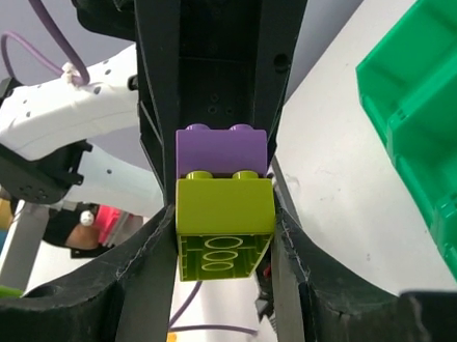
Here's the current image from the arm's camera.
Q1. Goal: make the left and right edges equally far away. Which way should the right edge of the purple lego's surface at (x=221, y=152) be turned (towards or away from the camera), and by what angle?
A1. turn it towards the camera by 4°

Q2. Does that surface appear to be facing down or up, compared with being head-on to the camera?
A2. up

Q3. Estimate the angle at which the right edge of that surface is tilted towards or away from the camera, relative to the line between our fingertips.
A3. away from the camera by 7°

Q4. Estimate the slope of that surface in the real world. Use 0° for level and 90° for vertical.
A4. 68°

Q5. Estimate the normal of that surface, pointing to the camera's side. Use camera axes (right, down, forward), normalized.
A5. [0.08, -0.11, -0.99]

